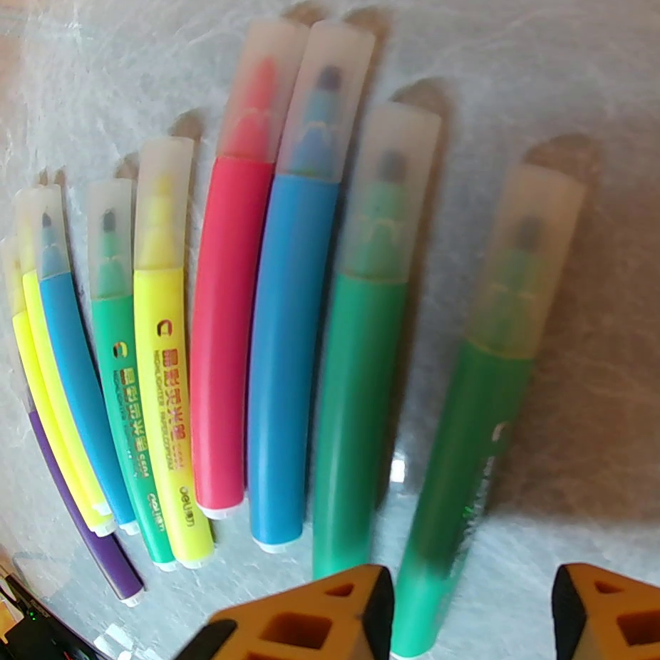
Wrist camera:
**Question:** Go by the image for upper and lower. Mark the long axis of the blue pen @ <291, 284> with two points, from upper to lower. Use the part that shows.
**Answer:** <345, 24> and <279, 552>

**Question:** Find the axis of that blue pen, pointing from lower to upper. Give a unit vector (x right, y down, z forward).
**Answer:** x=0.12, y=-0.97, z=-0.21

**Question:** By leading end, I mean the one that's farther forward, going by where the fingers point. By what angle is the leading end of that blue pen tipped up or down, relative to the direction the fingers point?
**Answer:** Up by 73 degrees.

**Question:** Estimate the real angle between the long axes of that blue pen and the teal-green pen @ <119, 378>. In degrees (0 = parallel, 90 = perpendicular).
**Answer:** 10 degrees.

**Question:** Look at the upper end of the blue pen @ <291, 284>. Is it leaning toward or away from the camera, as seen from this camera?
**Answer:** Toward.

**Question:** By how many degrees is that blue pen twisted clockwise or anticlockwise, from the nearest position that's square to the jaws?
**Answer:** Clockwise by 11 degrees.

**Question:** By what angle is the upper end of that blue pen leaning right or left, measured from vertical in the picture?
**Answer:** Right by 7 degrees.

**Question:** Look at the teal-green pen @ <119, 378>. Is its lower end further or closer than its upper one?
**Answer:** Further.

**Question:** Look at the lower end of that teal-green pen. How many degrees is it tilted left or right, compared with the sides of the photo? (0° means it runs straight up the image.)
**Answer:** Right by 8 degrees.

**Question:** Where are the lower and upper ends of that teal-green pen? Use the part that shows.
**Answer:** <167, 571> and <112, 180>

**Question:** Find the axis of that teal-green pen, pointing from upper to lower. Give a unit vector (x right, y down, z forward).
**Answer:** x=0.05, y=0.99, z=0.14

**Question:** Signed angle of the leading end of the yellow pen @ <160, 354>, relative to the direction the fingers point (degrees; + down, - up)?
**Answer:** -71

